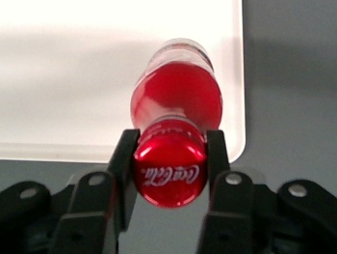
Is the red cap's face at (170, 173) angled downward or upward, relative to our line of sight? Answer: downward
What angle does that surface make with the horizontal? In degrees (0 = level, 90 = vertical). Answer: 13 degrees
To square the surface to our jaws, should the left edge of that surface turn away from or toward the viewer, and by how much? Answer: turn it away from the viewer by 3 degrees
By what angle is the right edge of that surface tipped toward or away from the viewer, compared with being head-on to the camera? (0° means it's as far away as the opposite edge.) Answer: 0 degrees
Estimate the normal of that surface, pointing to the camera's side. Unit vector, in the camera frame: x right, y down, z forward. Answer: (-0.01, 0.32, -0.95)
